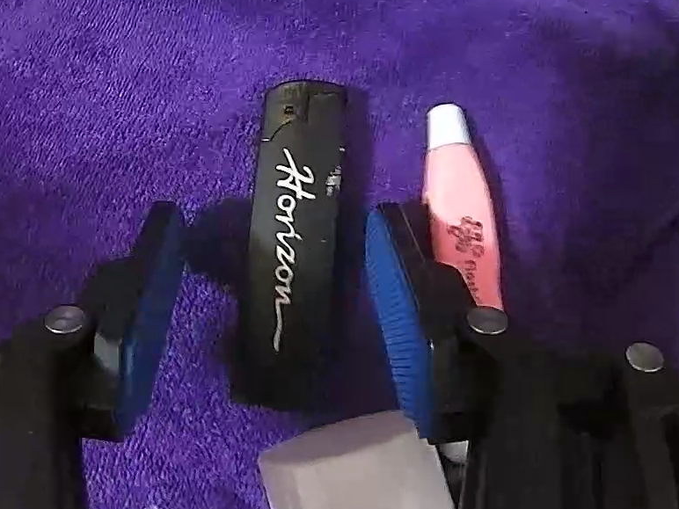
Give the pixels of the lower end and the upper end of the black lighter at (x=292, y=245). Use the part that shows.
(x=275, y=408) and (x=307, y=80)
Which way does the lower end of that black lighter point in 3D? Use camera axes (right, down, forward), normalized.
[-0.07, 0.99, -0.11]
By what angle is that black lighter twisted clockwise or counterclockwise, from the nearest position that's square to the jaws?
CW by 7°
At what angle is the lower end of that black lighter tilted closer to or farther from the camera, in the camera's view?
Closer by 8°
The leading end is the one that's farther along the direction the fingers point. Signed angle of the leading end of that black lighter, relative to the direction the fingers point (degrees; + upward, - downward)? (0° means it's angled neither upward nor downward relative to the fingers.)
51
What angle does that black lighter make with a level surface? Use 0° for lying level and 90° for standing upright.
1°
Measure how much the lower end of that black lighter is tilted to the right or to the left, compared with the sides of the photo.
Left by 6°
